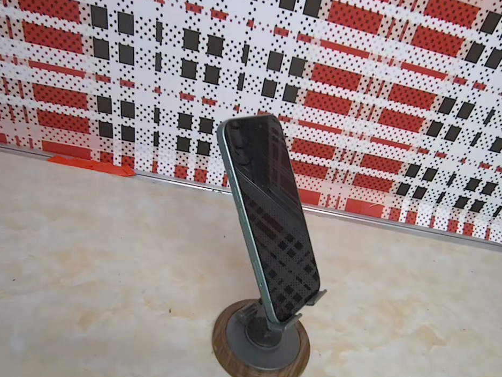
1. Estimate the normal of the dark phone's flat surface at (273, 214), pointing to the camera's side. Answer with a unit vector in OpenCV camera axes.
(0.73, -0.19, -0.65)
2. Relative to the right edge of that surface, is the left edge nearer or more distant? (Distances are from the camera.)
Nearer.
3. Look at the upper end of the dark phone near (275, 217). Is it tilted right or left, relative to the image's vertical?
Left.
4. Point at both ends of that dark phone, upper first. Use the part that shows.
(248, 114) and (300, 316)
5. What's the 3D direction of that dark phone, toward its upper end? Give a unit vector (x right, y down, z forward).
(-0.27, -0.96, -0.04)
